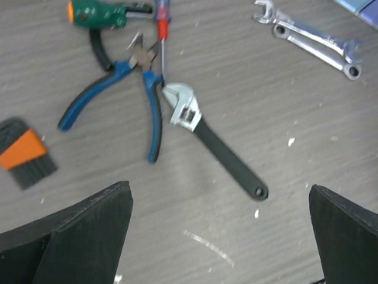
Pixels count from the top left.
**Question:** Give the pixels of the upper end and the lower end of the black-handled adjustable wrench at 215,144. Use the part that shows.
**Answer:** 164,87 and 265,199

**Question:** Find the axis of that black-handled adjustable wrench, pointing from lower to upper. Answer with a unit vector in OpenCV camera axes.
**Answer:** (-0.67, -0.74, -0.02)

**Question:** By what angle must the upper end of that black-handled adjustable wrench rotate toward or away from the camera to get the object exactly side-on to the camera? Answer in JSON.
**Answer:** {"turn": "away", "degrees": 5}

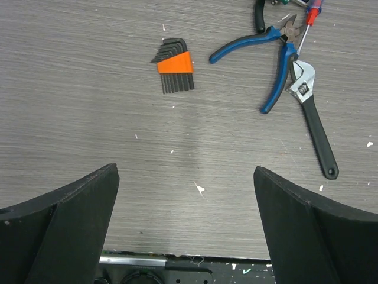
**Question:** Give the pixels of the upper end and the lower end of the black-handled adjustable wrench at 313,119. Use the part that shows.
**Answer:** 294,61 and 332,179

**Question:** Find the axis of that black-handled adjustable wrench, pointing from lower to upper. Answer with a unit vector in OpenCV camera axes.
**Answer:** (-0.32, -0.95, -0.04)

